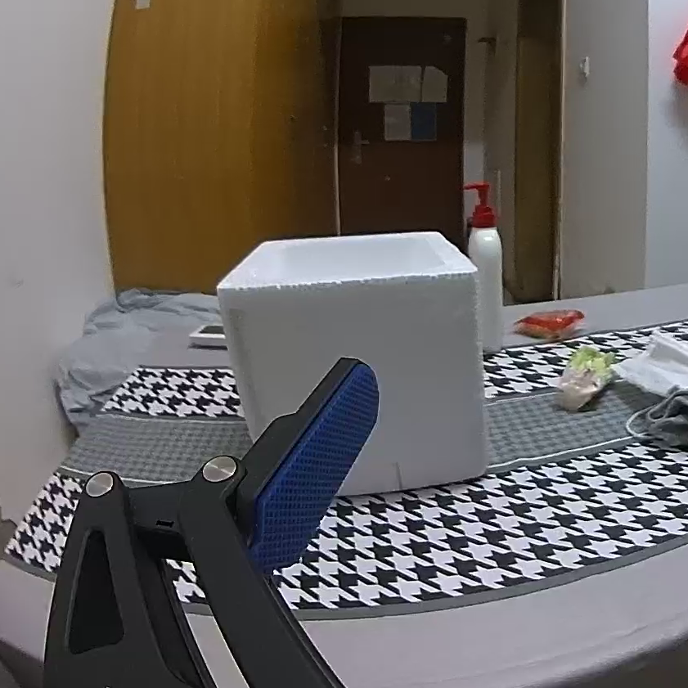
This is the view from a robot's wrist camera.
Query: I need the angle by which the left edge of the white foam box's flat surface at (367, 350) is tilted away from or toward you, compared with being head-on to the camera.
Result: 2° toward me
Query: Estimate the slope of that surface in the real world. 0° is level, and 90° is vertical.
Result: 89°
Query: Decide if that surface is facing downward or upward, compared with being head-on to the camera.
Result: downward
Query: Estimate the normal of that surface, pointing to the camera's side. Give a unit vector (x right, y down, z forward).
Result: (-0.01, 0.35, -0.94)
